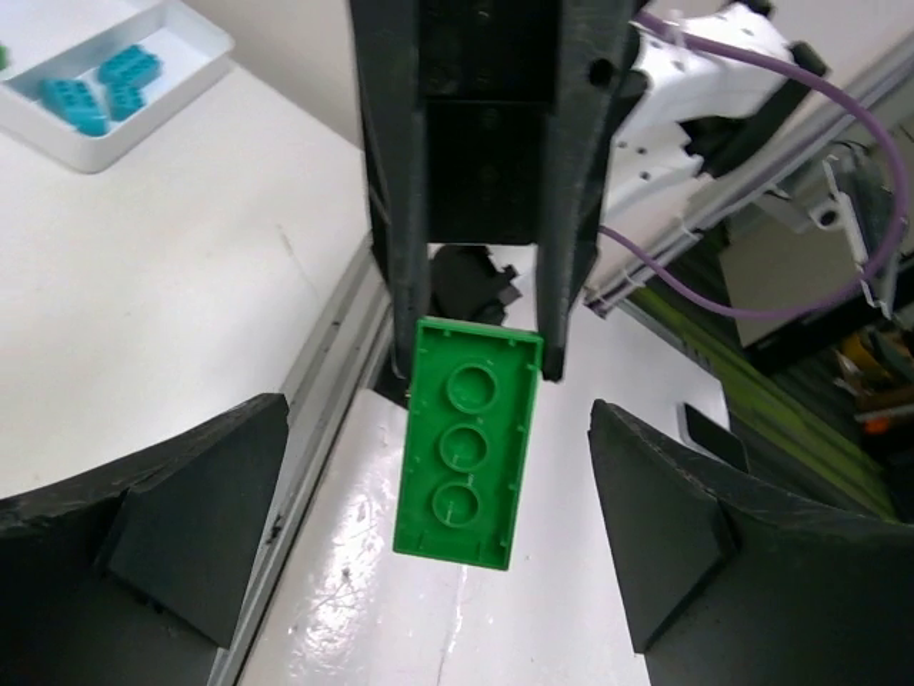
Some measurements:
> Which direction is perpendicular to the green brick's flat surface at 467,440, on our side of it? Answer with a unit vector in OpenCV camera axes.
x=-0.07, y=0.18, z=-0.98
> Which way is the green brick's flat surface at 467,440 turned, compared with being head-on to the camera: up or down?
Down.
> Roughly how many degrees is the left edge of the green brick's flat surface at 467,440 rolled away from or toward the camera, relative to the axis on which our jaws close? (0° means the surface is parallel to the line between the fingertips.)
3 degrees away from the camera.
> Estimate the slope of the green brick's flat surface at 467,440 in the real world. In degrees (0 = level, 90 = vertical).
59 degrees.
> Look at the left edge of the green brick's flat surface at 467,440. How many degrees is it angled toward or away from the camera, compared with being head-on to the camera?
3 degrees away from the camera.
